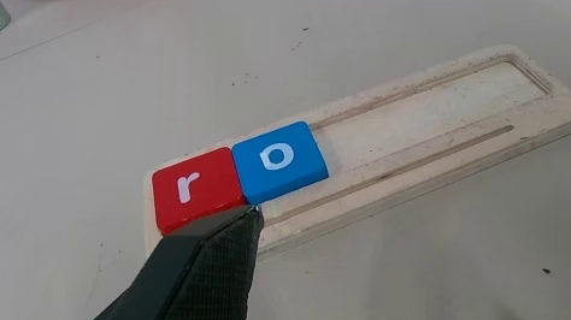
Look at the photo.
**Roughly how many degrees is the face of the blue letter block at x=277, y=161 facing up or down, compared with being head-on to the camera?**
46° up

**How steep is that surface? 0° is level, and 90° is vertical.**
2°

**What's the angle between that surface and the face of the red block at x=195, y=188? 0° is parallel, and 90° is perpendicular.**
2°

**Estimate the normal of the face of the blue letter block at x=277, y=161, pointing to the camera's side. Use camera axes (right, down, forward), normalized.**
(-0.24, -0.70, -0.67)

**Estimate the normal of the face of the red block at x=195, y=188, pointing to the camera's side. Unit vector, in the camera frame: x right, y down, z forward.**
(-0.27, -0.69, -0.67)

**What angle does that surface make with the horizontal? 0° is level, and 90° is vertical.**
2°

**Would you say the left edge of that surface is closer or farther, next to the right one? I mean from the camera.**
Farther

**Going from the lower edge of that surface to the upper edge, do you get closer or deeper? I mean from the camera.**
Deeper

